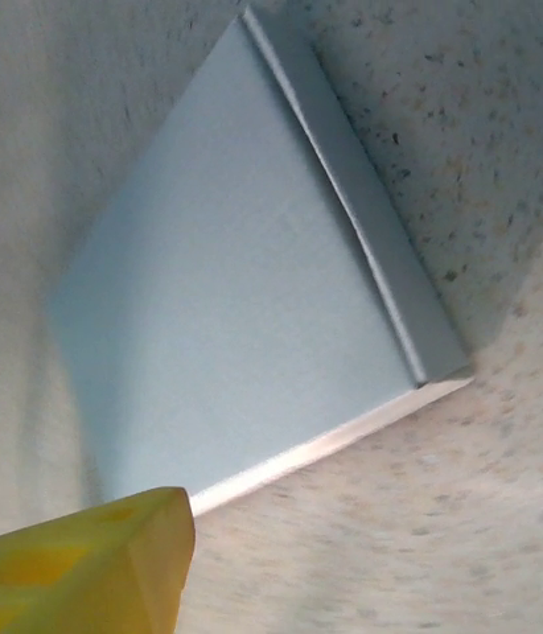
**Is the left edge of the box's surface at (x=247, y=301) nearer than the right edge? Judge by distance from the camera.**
no

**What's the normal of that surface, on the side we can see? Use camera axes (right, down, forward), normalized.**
(-0.73, 0.11, -0.68)

